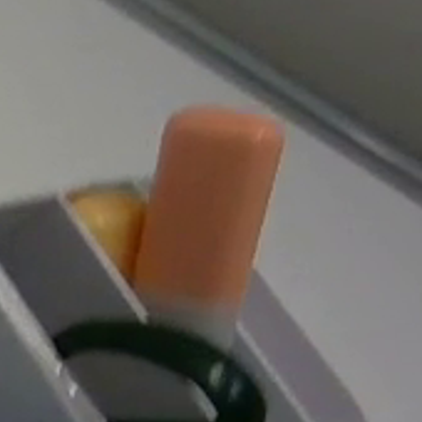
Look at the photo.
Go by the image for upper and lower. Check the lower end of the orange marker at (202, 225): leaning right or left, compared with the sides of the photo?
Left

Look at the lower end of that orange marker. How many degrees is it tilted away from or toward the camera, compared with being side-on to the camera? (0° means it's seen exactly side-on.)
Away by 17 degrees

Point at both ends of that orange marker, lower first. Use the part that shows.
(175, 337) and (230, 108)

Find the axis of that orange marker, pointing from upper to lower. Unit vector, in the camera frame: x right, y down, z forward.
[-0.18, 0.94, 0.28]

